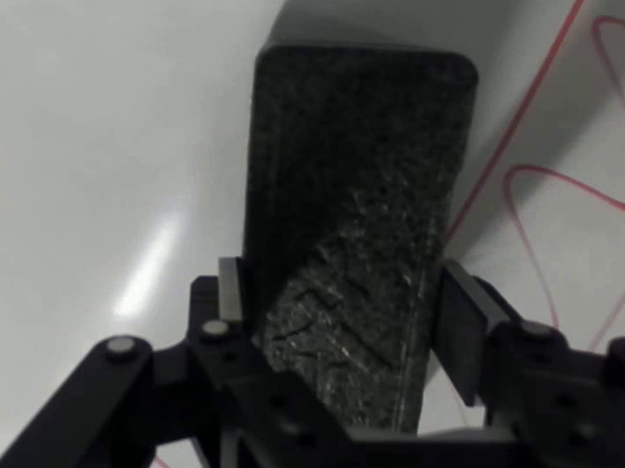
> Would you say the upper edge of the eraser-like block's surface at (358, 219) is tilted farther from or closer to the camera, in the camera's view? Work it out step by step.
Normal (right, down, forward): x=0.05, y=0.27, z=-0.96
Result: closer to the camera
